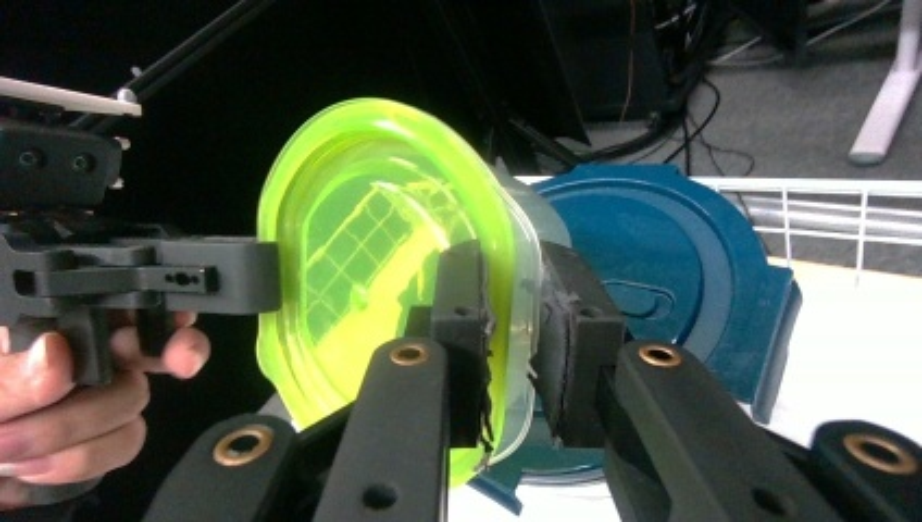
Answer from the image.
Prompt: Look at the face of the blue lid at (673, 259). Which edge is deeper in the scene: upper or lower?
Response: Upper.

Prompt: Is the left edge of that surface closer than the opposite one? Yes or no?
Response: No.

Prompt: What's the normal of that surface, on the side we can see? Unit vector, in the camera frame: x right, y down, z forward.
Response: (-0.46, -0.62, -0.64)

